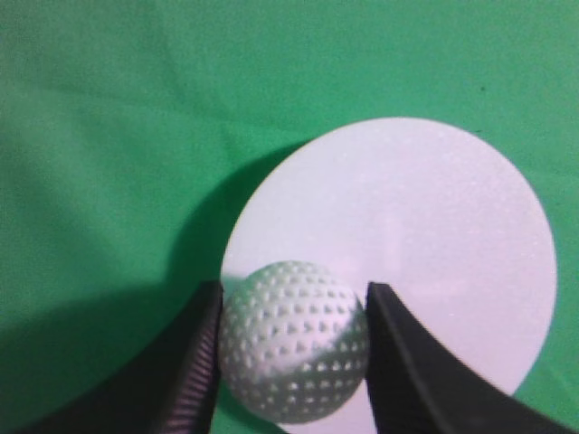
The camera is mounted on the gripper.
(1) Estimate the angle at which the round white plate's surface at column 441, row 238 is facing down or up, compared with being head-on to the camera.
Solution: 10° down
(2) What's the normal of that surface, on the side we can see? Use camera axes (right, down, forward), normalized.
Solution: (0.03, 0.12, -0.99)
